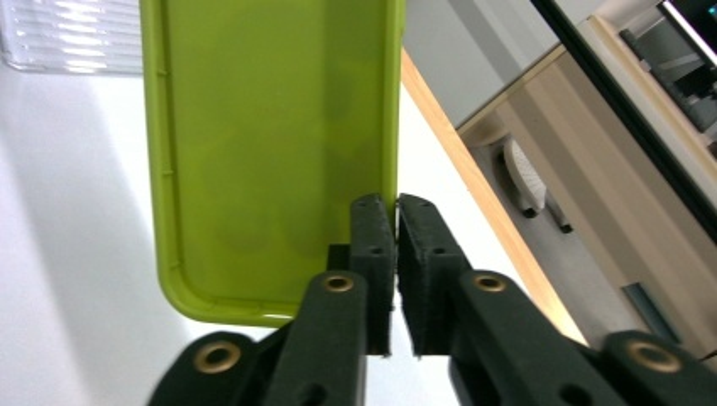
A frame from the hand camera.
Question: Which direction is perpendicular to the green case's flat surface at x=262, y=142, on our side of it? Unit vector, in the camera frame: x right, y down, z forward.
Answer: [-0.01, 0.15, -0.99]

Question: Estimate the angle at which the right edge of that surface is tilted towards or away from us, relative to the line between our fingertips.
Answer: 1° towards us

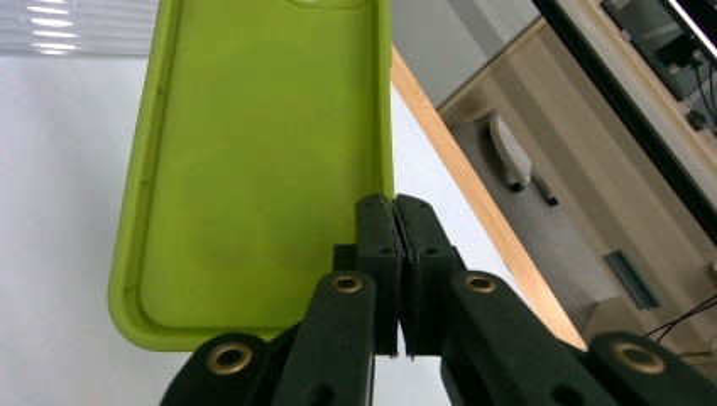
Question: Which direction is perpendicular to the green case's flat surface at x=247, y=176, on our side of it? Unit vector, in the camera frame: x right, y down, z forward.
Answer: [0.06, -0.19, -0.98]

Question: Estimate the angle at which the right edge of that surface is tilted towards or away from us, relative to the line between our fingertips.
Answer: 3° away from us

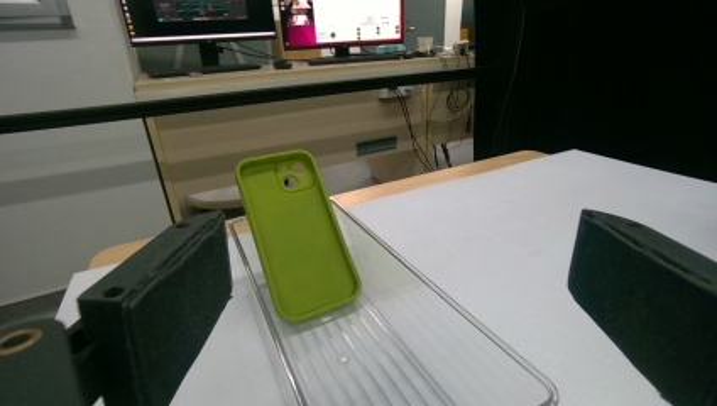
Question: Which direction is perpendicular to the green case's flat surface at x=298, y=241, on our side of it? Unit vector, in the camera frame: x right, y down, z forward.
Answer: [0.26, -0.41, -0.87]

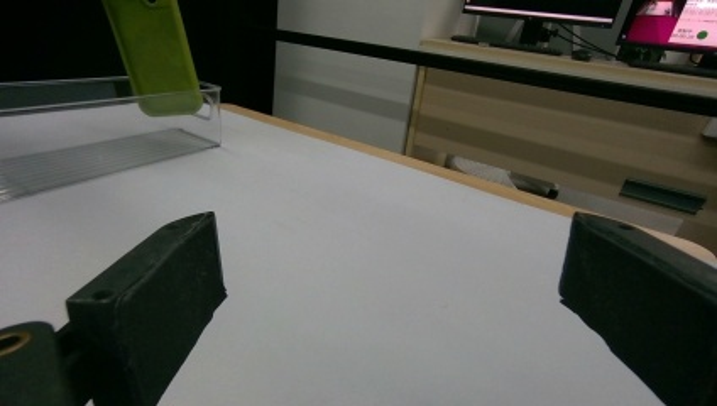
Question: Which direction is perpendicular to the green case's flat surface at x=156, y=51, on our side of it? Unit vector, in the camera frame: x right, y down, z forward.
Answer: [0.24, 0.50, -0.83]

